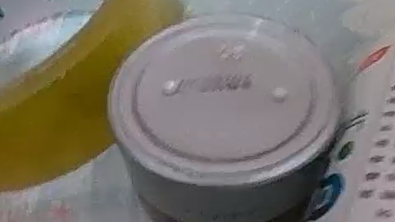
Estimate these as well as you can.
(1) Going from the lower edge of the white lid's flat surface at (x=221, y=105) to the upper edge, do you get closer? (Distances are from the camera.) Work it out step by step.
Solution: Normal (right, down, forward): x=-0.08, y=-0.55, z=-0.83
Result: no
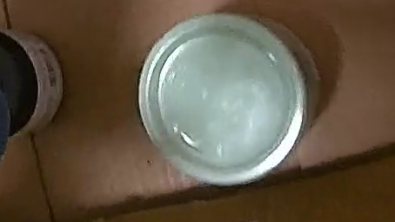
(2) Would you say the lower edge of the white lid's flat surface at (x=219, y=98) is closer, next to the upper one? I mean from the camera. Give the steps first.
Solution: Normal (right, down, forward): x=-0.30, y=0.22, z=-0.93
Result: no
